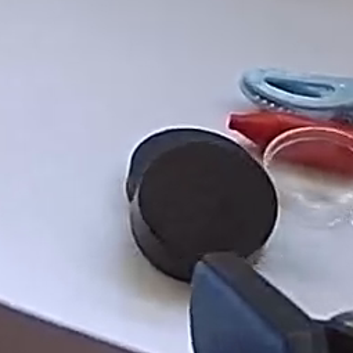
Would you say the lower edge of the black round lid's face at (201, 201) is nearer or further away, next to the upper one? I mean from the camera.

Nearer

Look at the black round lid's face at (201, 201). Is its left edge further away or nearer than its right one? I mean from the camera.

Nearer

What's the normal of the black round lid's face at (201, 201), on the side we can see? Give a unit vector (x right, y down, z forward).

[0.12, -0.52, -0.85]

